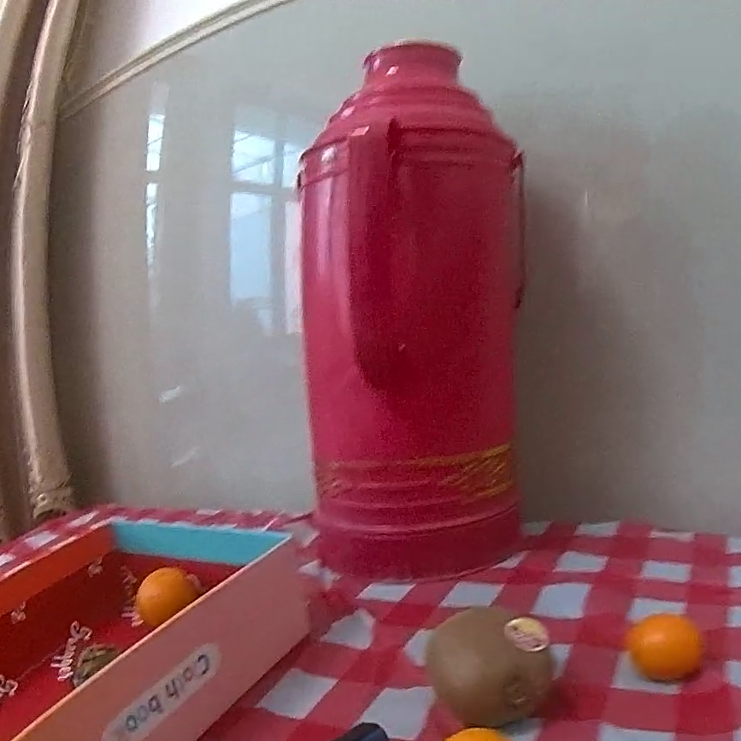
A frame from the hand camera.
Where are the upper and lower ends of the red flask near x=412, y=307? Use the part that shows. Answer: x=420, y=43 and x=428, y=577
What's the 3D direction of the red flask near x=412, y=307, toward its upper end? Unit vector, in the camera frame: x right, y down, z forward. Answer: (-0.08, -0.99, -0.12)
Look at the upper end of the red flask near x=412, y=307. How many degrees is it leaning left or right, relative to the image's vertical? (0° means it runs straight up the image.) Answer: Left by 1 deg.
